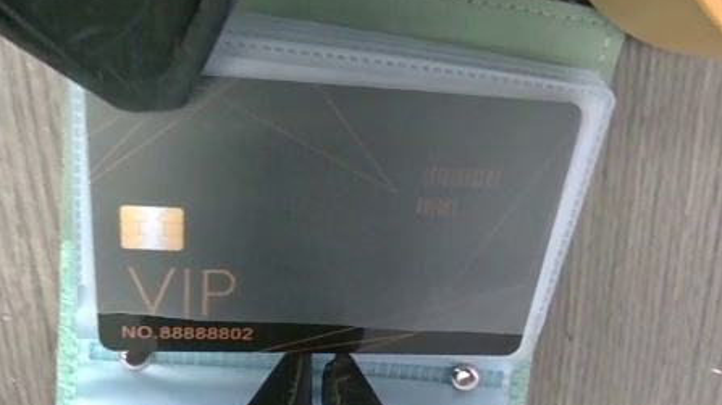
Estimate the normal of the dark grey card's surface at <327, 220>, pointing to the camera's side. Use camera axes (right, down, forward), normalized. (0.17, 0.34, -0.92)
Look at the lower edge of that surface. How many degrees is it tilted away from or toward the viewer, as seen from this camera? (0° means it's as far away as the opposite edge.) away by 22°
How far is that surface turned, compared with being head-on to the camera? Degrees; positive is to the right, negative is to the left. 8
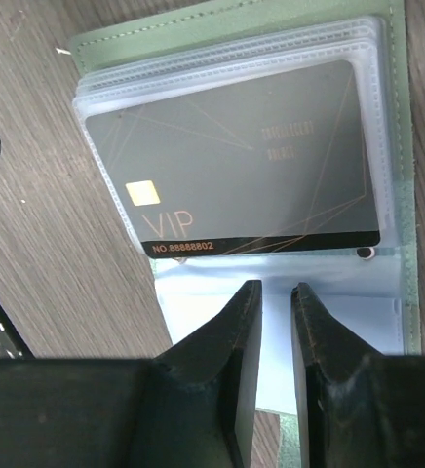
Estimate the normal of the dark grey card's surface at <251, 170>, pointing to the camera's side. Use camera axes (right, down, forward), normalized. (-0.40, 0.47, -0.78)
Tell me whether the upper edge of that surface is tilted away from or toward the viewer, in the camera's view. toward
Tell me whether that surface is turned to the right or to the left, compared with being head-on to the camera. left
